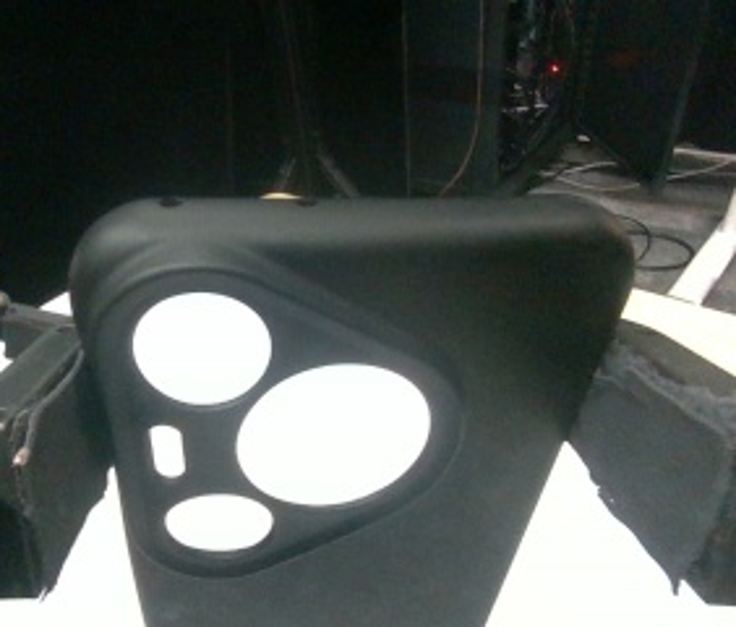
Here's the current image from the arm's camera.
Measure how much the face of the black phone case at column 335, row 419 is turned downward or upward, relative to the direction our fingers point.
Downward by 9°

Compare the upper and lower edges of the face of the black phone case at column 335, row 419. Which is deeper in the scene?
The lower edge

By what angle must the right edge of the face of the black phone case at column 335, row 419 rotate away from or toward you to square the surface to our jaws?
Turn it toward me by 6°

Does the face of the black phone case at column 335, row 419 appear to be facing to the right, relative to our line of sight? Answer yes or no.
Yes

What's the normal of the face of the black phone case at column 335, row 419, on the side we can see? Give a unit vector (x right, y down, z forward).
[0.24, 0.44, -0.87]

